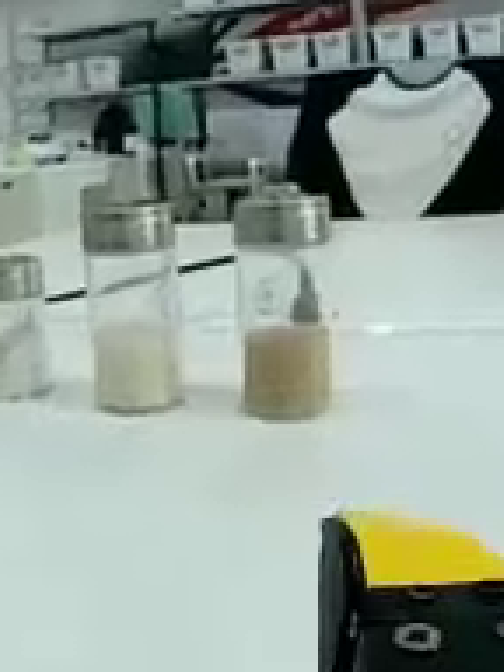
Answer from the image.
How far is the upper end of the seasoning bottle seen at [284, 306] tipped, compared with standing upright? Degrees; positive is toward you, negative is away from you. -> -1
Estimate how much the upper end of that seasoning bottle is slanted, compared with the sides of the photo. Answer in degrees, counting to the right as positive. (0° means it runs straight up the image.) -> -4
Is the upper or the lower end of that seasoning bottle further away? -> Lower.
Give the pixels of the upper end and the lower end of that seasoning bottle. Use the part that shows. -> [274, 193] and [291, 419]
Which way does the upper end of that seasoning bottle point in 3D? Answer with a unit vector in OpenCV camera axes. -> (-0.09, -0.96, -0.27)
